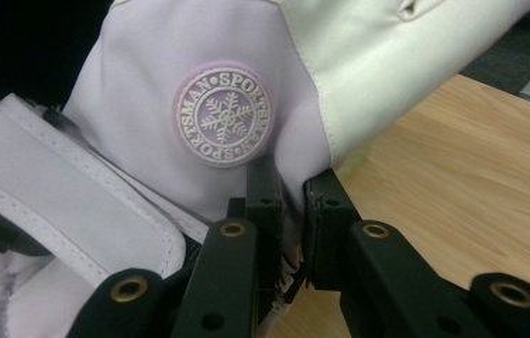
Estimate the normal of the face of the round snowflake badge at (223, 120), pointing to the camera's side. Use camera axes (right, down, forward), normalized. (0.13, 0.33, -0.94)
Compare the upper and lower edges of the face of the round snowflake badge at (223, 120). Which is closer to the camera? The upper edge.
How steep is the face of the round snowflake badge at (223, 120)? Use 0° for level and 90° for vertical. 56°.
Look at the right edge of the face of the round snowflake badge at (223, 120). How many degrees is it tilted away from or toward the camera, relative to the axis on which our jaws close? 5° away from the camera.
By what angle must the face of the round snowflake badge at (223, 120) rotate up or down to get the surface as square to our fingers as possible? Turn it 1° up.
